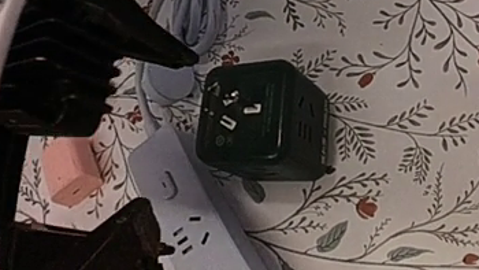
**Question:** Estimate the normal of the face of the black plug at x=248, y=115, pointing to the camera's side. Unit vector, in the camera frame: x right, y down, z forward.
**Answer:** (-0.52, -0.25, -0.82)

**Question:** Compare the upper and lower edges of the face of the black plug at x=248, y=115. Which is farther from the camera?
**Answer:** Upper

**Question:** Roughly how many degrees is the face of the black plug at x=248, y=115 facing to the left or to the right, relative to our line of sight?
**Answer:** Left by 31 degrees

